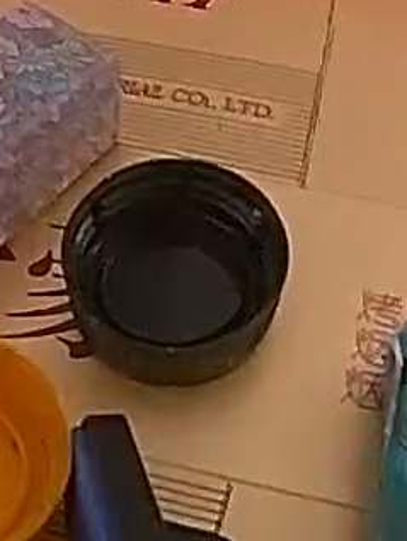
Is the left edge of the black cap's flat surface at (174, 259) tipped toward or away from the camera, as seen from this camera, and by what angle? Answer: Away by 2 degrees
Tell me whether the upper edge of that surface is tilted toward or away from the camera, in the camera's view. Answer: Away
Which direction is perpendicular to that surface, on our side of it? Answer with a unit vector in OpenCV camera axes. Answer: (0.00, -0.22, -0.97)
